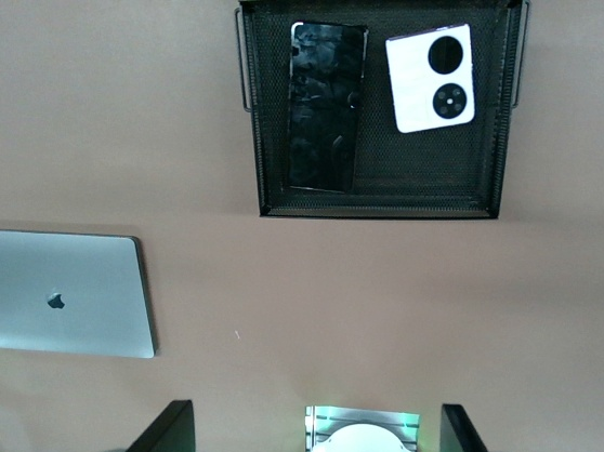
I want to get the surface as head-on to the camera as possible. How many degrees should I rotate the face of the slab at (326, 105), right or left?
turn it 7 degrees right
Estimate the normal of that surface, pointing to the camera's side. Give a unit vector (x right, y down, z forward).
[-0.17, 0.31, -0.94]
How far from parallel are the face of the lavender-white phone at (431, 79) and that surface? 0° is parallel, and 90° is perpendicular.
3 degrees
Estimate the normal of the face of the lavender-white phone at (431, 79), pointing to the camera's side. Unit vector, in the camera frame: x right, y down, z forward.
[-0.23, 0.30, -0.93]
